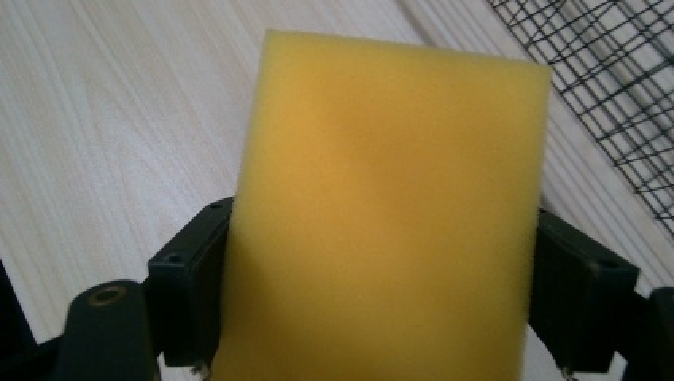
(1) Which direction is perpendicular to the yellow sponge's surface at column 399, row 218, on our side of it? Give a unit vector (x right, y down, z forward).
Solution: [-0.03, -0.06, -1.00]
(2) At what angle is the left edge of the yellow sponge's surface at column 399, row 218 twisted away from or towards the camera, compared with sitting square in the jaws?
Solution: Away from the camera by 2 degrees.
